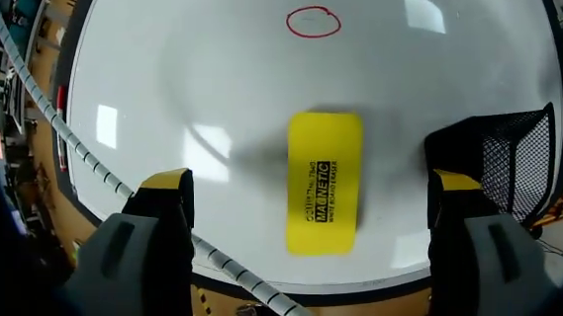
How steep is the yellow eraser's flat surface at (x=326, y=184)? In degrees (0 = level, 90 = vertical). 2 degrees
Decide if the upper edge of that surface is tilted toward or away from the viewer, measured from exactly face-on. Toward the viewer
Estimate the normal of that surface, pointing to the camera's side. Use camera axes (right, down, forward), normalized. x=-0.14, y=0.16, z=-0.98
